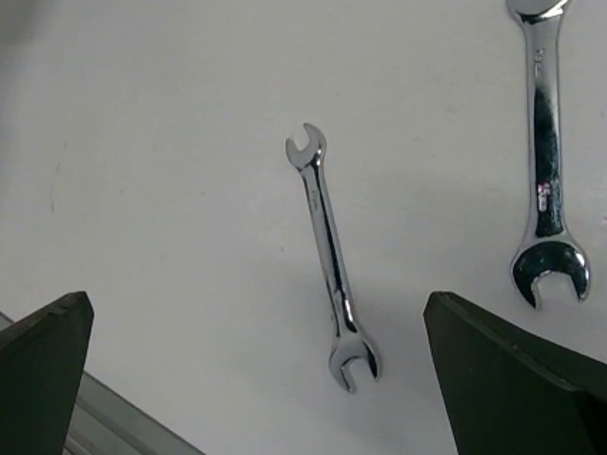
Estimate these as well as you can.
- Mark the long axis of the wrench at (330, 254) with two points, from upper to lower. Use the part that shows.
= (300, 124) and (361, 390)
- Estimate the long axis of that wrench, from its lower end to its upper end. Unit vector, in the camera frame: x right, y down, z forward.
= x=-0.21, y=-0.95, z=0.22
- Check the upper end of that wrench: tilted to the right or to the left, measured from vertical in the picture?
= Left
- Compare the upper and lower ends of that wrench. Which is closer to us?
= Lower
